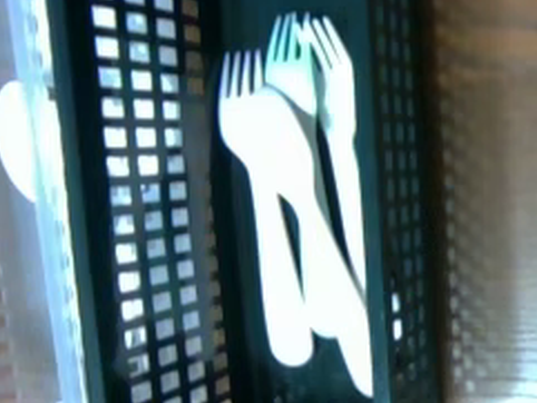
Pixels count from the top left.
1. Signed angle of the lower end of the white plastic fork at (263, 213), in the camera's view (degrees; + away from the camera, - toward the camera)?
5
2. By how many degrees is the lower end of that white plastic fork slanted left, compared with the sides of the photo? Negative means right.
-13
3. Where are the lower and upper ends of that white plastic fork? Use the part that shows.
(300, 364) and (226, 54)
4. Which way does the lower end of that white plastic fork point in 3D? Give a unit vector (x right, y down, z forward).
x=0.20, y=0.98, z=0.06
